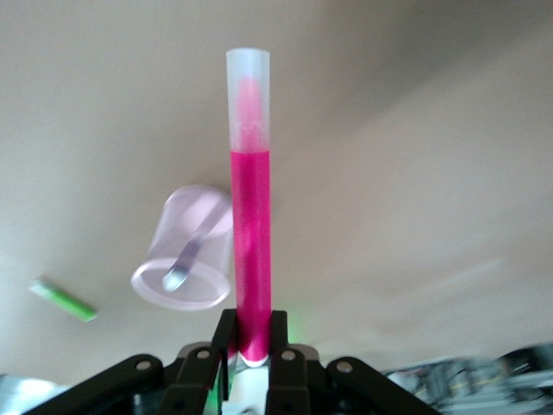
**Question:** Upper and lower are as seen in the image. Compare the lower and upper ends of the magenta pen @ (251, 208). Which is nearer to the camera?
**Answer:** the upper end

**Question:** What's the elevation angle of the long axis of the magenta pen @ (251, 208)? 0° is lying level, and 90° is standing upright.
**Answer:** 34 degrees

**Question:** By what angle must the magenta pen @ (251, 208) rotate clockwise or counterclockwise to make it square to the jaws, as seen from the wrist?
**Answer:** 0 degrees

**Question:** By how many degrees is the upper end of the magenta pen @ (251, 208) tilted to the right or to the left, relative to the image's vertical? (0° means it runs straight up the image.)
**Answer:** 1 degree to the left

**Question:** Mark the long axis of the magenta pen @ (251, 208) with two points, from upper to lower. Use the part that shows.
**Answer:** (247, 48) and (255, 367)

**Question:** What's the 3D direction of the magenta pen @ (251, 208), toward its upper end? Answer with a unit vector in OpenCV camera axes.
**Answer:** (0.00, -0.97, -0.24)

